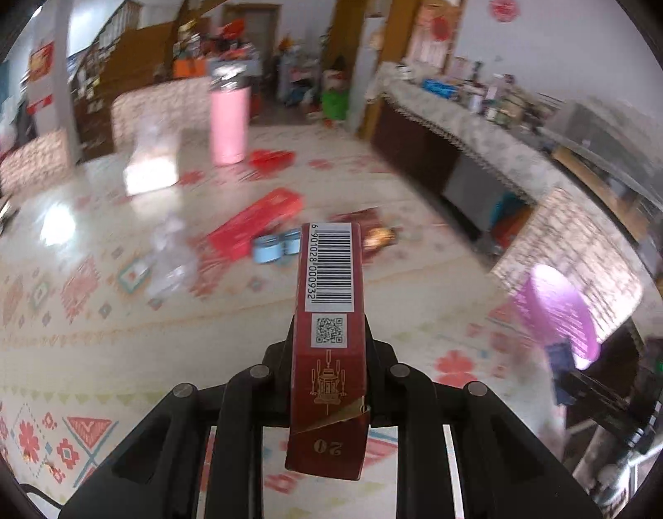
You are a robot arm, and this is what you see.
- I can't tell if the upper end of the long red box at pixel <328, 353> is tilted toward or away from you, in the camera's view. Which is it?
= Away
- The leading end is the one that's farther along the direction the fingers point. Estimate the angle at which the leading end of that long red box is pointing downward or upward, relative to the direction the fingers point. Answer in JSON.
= {"direction": "up", "degrees": 46}
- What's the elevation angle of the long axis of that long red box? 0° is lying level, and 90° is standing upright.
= 14°
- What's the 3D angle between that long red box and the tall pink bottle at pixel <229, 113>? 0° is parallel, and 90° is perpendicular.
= 72°
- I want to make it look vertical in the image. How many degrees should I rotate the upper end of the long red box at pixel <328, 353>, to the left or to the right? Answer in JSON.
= {"turn": "none", "degrees": 0}
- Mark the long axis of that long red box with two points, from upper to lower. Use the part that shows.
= <327, 223> and <330, 480>
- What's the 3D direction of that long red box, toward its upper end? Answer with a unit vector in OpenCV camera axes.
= (-0.01, -0.88, 0.47)
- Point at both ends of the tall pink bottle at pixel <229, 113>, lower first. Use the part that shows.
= <232, 164> and <229, 63>
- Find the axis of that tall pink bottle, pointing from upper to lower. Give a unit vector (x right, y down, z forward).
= (-0.12, 0.72, 0.69)
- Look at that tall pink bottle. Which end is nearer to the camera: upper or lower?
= Upper
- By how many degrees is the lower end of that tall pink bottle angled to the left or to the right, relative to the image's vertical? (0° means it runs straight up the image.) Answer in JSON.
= {"direction": "right", "degrees": 1}
